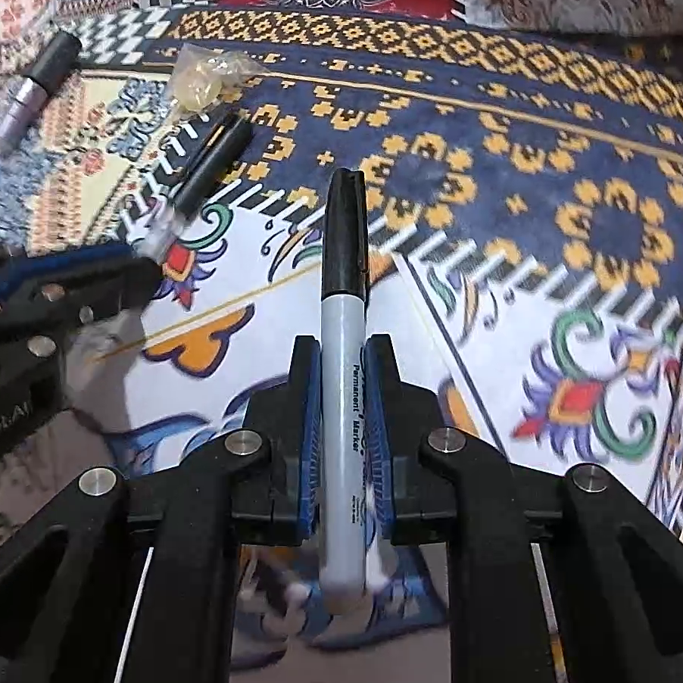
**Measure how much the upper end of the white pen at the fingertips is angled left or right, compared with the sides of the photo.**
0 degrees

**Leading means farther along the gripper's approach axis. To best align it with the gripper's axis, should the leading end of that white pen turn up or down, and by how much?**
Turn it down by 37 degrees

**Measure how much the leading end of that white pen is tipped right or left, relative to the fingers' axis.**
Right by 1 degree

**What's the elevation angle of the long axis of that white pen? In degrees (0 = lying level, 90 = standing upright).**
8 degrees

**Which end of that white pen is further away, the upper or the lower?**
The upper end

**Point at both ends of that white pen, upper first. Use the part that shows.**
(344, 169) and (342, 612)

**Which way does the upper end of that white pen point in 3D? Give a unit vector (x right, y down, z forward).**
(0.00, -0.90, 0.43)

